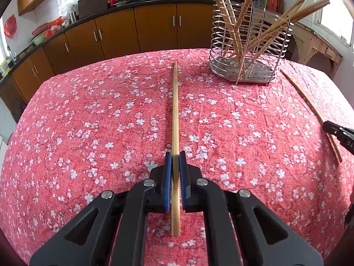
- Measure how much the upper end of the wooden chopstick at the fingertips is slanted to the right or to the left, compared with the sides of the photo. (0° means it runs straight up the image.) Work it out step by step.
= Ends: upper <175, 60>; lower <175, 235>
Result: 0 deg
